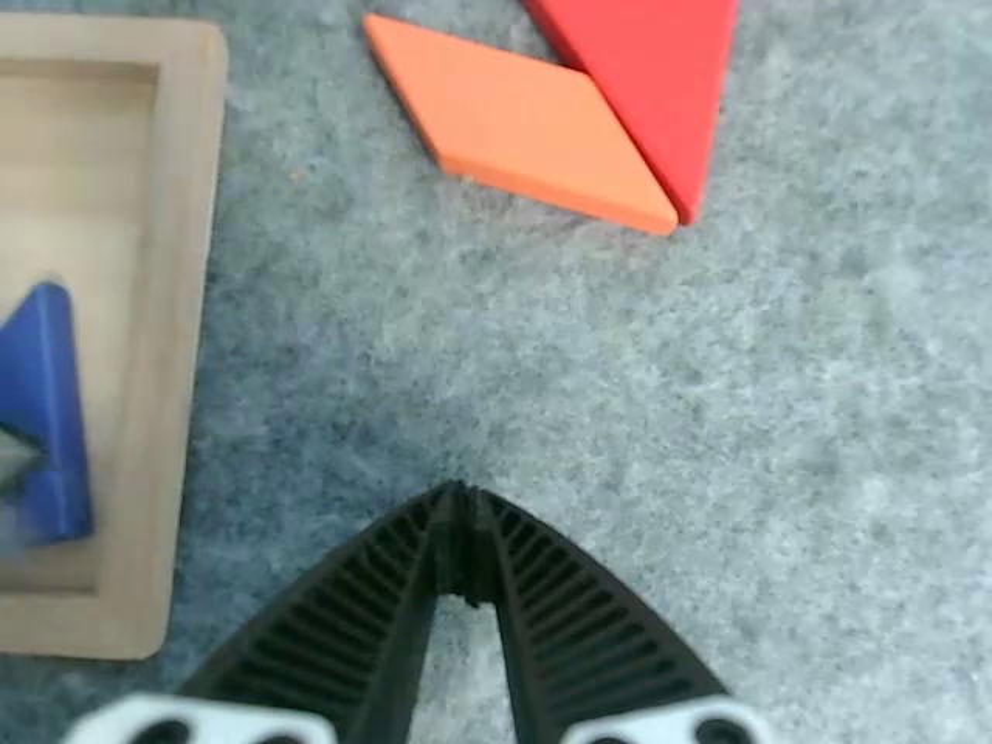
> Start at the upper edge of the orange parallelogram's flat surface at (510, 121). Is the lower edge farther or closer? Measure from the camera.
Closer.
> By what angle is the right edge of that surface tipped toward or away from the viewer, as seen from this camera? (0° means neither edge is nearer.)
Away by 1 degree.
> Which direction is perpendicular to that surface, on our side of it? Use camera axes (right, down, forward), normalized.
x=0.00, y=-0.16, z=-0.99
